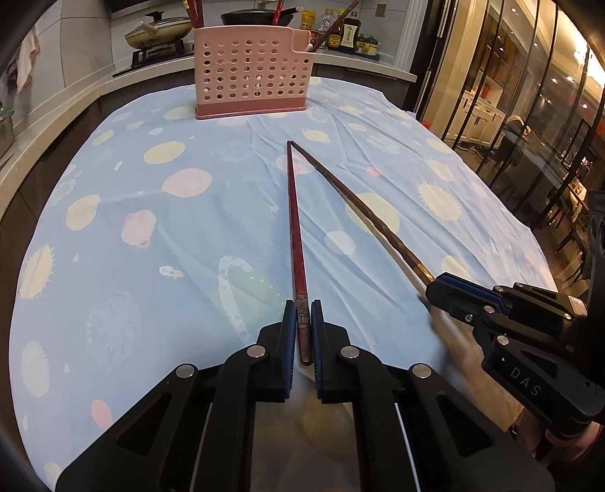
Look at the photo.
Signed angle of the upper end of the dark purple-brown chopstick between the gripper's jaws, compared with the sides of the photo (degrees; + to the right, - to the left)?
-5

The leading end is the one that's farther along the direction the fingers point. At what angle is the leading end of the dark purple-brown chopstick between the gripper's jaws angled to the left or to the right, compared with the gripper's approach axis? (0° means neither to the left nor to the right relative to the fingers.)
To the left by 6°.

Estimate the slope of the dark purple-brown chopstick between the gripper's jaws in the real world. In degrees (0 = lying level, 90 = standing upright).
2°.

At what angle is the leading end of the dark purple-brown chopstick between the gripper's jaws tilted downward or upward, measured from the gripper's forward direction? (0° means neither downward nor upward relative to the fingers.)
Upward by 36°.

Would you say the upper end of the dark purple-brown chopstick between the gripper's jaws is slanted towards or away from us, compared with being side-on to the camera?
Away from us.

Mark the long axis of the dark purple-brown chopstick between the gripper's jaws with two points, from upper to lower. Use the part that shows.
(x=288, y=140) and (x=307, y=365)

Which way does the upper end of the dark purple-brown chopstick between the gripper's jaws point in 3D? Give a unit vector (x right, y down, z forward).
(-0.08, -0.78, 0.62)

